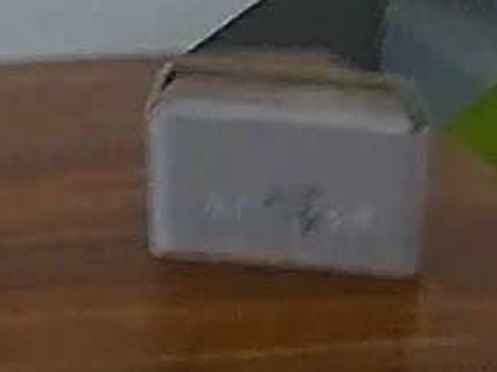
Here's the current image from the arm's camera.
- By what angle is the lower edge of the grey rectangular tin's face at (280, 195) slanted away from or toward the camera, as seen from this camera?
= away by 18°
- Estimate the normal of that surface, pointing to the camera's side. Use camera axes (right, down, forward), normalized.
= (-0.03, 0.29, -0.96)
